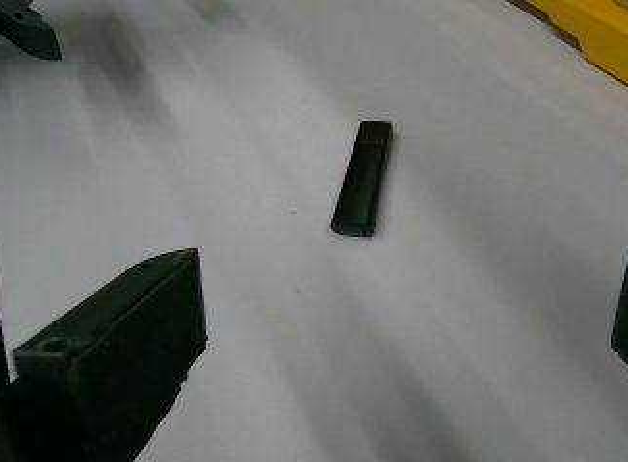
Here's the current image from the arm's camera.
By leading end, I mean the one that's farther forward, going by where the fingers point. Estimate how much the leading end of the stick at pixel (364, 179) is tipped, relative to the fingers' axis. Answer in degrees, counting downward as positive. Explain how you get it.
Ends: upper (378, 119); lower (350, 237)
Axis, lower to upper (right, down, forward): [0.25, -0.84, 0.48]
Fingers: [0.11, -0.31, 0.94]
Result: -41
